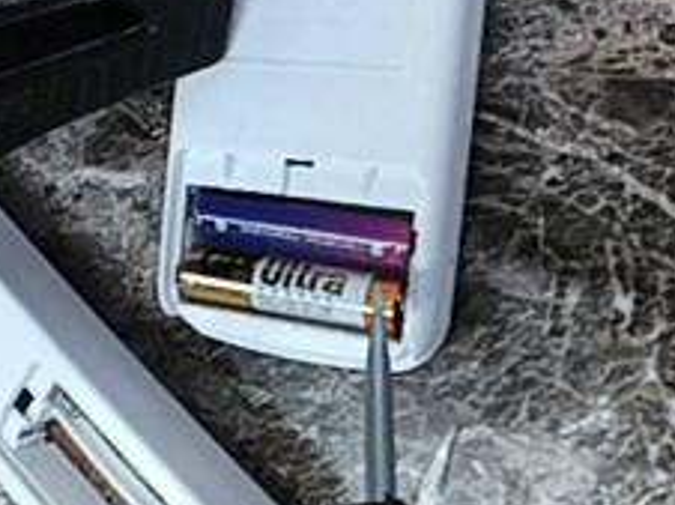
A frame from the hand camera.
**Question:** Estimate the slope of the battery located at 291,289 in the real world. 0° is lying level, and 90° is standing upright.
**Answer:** 1°

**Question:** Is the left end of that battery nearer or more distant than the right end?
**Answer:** more distant

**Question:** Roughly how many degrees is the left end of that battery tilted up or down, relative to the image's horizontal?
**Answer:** up by 8°

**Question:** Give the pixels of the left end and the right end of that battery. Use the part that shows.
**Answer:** 179,272 and 403,305

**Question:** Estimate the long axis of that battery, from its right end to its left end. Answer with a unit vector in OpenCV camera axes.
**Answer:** (-0.91, -0.12, 0.39)

